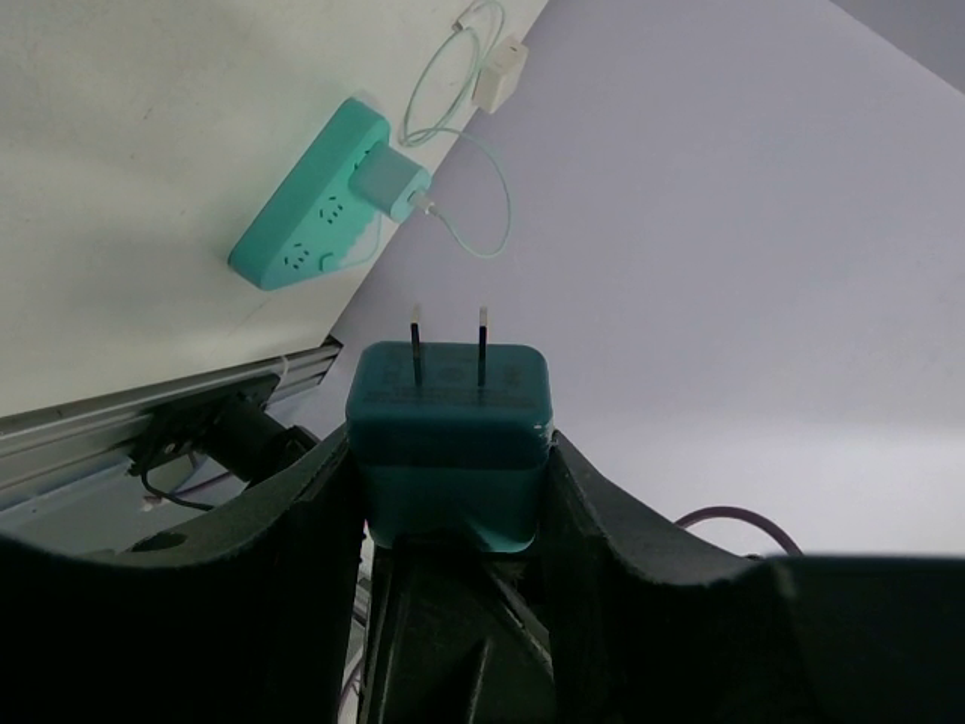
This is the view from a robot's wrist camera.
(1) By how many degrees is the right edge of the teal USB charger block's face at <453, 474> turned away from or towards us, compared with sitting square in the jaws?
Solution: 0 degrees
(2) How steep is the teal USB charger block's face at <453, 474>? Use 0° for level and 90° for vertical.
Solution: 68 degrees
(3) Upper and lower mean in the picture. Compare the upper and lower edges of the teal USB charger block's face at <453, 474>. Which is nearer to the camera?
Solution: The upper edge
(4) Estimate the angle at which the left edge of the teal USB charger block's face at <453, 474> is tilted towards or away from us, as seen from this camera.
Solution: 4 degrees away from us
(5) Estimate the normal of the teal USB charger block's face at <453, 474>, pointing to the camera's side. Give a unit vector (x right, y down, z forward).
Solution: [-0.01, 0.62, -0.79]
